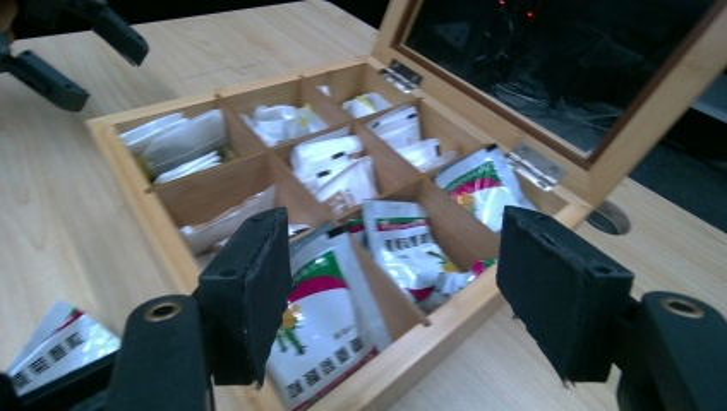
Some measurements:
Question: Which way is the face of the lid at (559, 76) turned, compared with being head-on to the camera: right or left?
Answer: Left.

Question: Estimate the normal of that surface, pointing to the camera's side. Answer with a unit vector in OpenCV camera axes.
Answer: x=-0.68, y=0.09, z=-0.73

